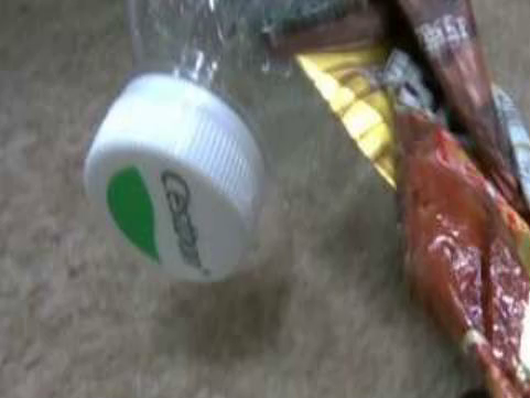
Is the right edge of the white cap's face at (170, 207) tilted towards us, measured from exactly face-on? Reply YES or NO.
YES
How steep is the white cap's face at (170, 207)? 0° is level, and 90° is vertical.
84 deg.
